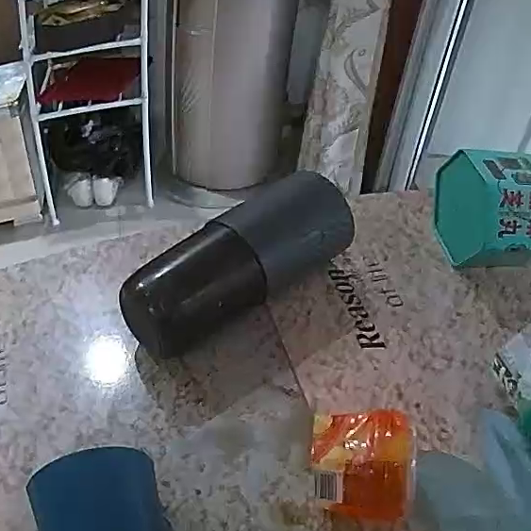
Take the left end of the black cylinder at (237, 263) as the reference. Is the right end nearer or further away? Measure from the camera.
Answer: Further away.
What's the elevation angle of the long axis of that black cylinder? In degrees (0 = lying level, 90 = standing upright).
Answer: 5 degrees.
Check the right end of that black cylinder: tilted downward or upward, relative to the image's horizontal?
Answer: Up.
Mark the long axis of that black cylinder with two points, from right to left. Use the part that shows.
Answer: (344, 197) and (134, 335)
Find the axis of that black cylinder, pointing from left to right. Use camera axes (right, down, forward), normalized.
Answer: x=0.74, y=-0.49, z=0.45
